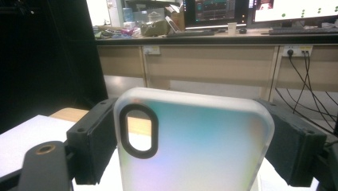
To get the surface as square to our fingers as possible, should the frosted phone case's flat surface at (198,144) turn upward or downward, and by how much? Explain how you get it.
Normal (right, down, forward): [-0.11, 0.36, -0.92]
Fingers: [0.00, -0.31, 0.95]
Result: Turn it up by 4°.

